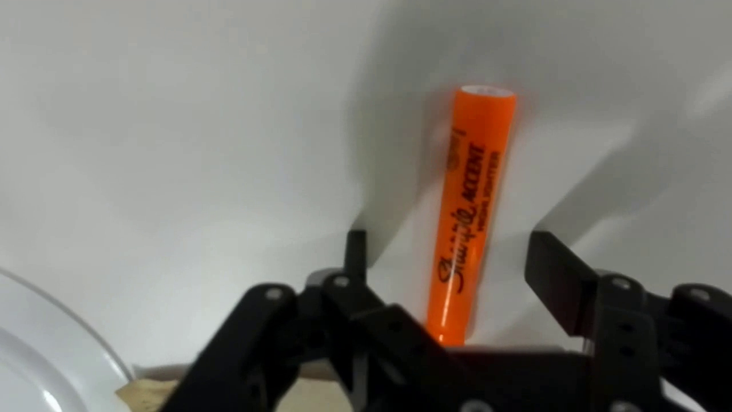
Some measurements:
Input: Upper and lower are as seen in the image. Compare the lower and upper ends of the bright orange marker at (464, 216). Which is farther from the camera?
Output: lower
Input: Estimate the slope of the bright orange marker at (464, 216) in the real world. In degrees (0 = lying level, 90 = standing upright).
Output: 0 deg
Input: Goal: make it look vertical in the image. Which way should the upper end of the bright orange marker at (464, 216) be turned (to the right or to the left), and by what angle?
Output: turn it left by 9 deg
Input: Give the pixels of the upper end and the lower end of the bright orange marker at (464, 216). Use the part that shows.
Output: (486, 85) and (442, 345)
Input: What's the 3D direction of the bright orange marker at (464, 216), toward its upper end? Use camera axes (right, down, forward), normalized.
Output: x=0.05, y=-0.90, z=-0.42
